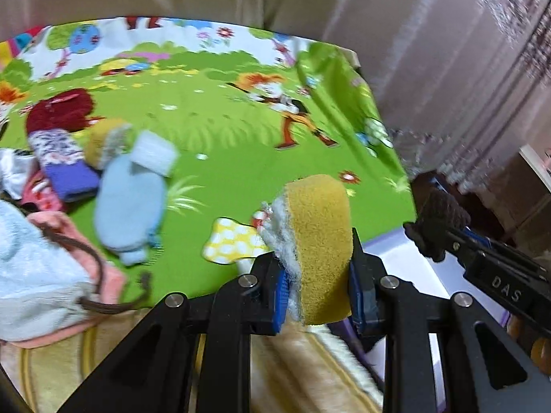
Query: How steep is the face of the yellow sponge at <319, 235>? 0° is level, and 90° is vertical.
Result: 41 degrees.
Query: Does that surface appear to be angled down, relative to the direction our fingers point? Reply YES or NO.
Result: NO
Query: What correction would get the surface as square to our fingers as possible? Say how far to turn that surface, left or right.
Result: Turn it 6 degrees left.
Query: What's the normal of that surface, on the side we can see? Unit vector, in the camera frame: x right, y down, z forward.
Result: [-0.06, 0.02, -1.00]
